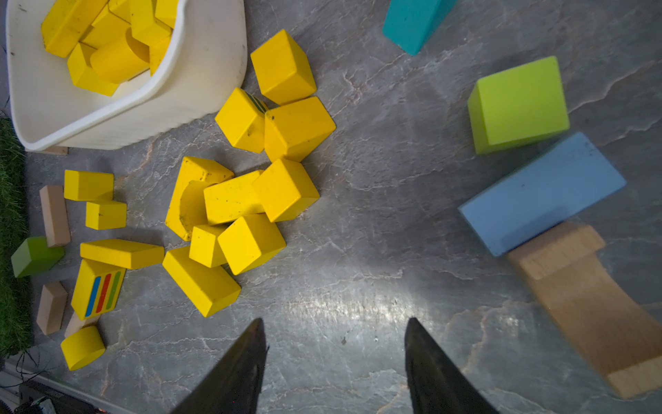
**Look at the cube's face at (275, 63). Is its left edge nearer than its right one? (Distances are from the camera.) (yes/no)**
no

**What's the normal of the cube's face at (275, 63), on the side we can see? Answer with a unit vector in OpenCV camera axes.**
(-0.37, 0.04, -0.93)

